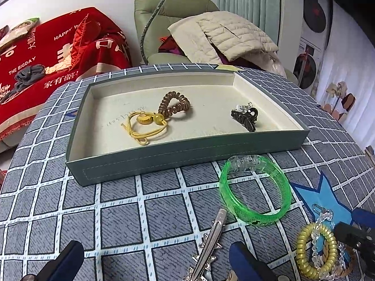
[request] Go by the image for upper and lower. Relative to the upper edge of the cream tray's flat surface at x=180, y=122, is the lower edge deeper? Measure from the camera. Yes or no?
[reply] no
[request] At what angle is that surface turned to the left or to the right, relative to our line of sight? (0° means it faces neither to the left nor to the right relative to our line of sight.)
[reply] right by 4 degrees
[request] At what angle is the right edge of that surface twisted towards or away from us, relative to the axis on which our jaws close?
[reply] towards by 4 degrees
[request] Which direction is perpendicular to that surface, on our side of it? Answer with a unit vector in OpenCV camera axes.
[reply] x=0.07, y=-0.78, z=-0.62
